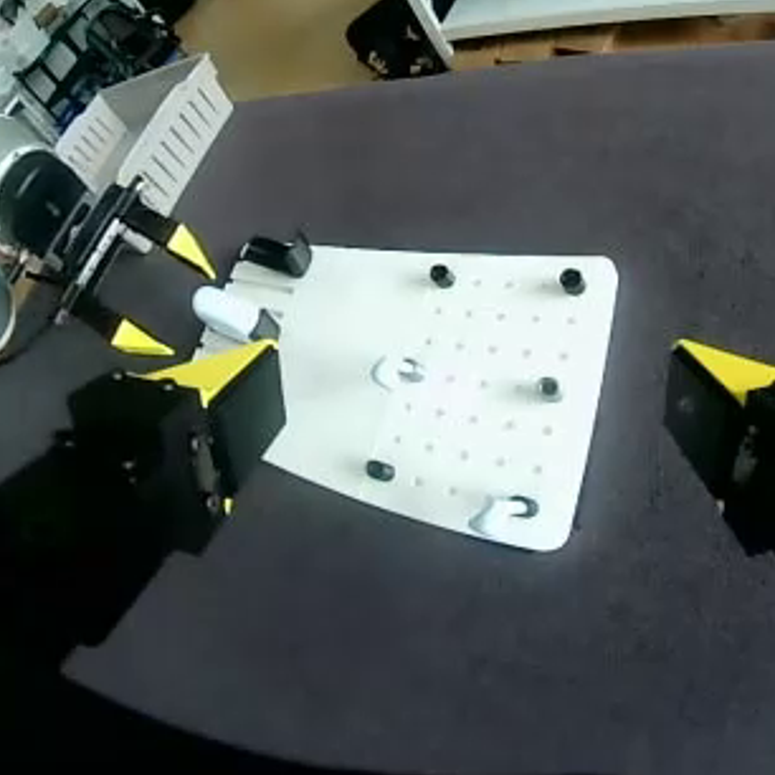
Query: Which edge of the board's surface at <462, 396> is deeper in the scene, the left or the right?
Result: The left edge.
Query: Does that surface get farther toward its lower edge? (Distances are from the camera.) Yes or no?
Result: No.
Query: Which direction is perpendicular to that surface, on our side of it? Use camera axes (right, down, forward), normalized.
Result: (-0.50, -0.31, -0.81)
